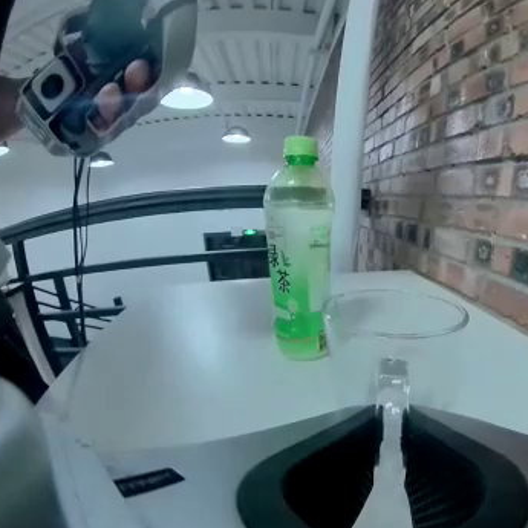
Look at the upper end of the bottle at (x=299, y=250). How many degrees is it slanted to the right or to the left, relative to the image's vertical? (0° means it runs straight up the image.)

1 deg to the right

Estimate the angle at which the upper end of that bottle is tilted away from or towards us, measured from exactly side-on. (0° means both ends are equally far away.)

9 deg towards us

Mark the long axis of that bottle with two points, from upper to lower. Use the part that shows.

(x=306, y=136) and (x=302, y=359)

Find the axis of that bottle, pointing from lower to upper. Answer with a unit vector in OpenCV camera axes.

[-0.03, -0.98, -0.18]

